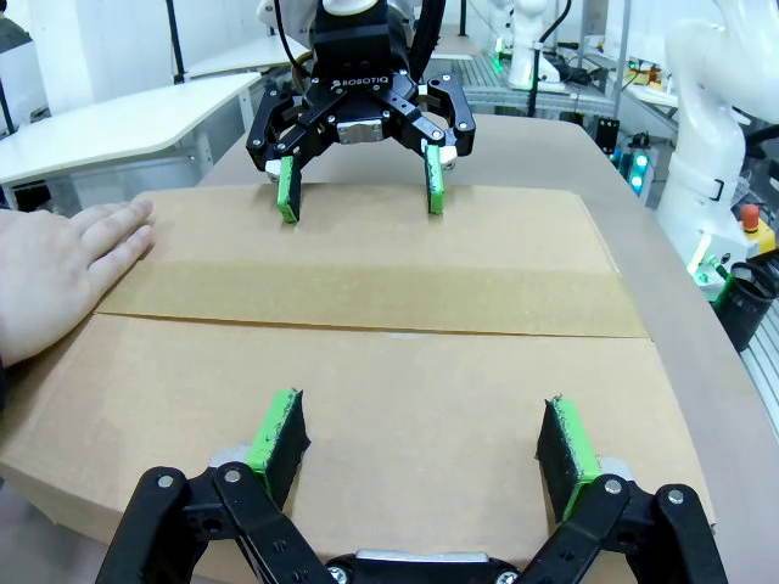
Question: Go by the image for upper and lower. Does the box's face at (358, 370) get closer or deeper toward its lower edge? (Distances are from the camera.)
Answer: Closer.

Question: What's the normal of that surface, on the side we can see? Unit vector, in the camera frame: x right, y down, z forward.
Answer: x=-0.03, y=-0.77, z=-0.64

